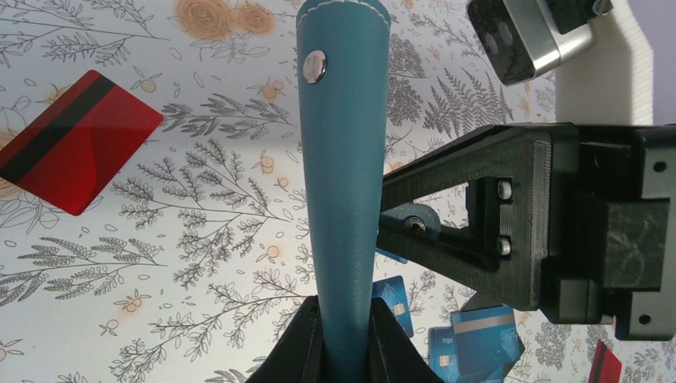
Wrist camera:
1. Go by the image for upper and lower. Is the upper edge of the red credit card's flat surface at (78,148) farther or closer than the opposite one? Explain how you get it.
Normal (right, down, forward): x=0.45, y=-0.21, z=-0.87
Result: Farther.
